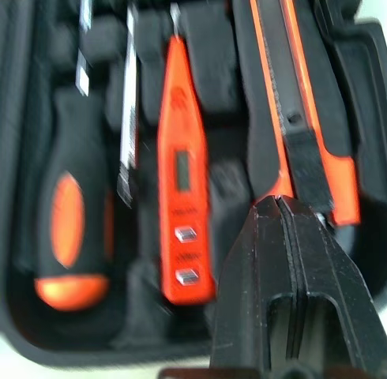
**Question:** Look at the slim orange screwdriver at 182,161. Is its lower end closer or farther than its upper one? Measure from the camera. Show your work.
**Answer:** Ends: lower 188,304; upper 177,4
Axis, upper to lower (right, down, forward): [0.04, 0.95, -0.32]
Result: Closer.

